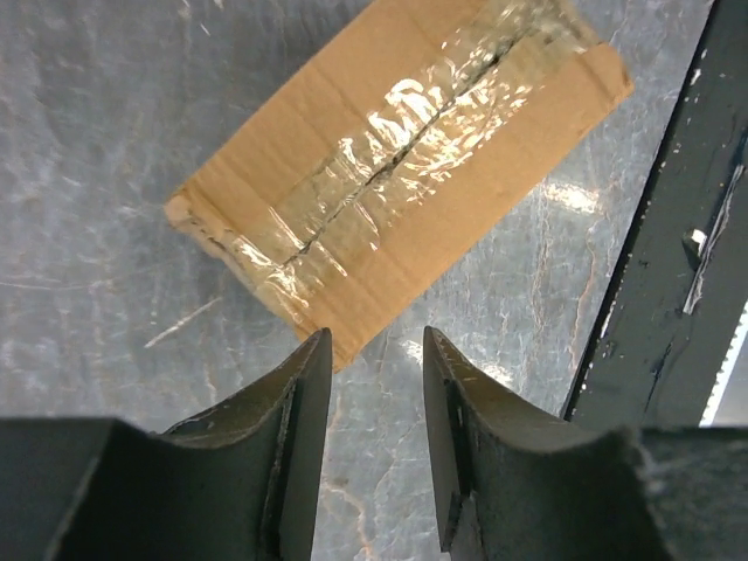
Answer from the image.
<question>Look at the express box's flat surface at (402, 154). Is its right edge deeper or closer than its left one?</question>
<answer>deeper</answer>
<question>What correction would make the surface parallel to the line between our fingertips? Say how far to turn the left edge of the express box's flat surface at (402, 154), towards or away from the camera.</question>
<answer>turn it away from the camera by 7°</answer>
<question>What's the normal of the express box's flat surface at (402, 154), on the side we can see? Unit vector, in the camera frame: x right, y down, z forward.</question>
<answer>(0.10, 0.13, -0.99)</answer>
